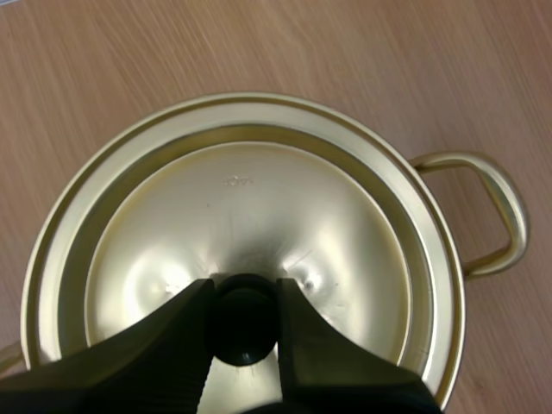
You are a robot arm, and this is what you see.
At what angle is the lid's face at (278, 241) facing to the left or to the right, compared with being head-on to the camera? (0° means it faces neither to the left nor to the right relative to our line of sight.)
To the right by 2°.
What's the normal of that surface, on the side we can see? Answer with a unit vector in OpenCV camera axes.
x=0.03, y=-0.04, z=-1.00
